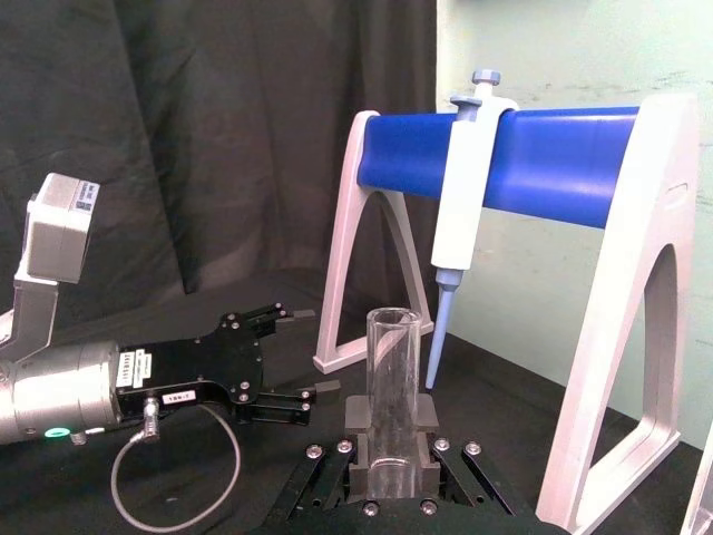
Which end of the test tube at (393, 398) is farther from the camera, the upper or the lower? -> The lower end
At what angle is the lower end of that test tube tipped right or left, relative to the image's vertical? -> 1 degree right
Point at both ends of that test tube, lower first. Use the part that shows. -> (395, 499) and (392, 308)
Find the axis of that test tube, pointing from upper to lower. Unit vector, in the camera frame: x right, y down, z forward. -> (0.03, 0.98, 0.18)
